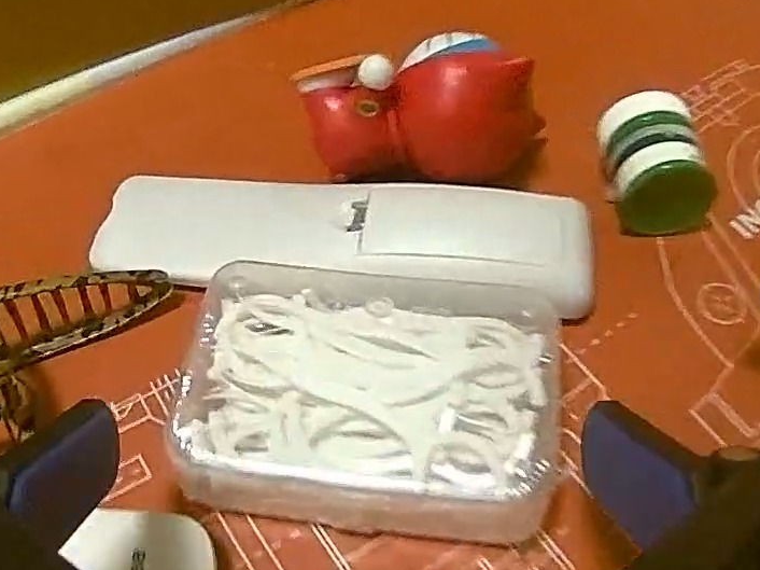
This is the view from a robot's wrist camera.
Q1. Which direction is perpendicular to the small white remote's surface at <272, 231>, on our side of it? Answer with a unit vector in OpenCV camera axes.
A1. [-0.11, -0.56, -0.82]

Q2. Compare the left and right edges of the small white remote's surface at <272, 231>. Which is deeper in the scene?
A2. left

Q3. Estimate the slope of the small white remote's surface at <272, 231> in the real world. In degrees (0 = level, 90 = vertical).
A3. 6 deg

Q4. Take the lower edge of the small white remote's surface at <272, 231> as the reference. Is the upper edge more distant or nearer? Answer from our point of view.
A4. more distant

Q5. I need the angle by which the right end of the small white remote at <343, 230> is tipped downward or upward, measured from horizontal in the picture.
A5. 2 deg down

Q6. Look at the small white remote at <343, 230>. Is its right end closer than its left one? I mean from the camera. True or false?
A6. true

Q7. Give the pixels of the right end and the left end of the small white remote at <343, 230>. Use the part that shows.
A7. <596, 240> and <91, 218>

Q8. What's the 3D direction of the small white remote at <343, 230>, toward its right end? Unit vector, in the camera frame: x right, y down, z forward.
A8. [0.99, 0.05, -0.15]

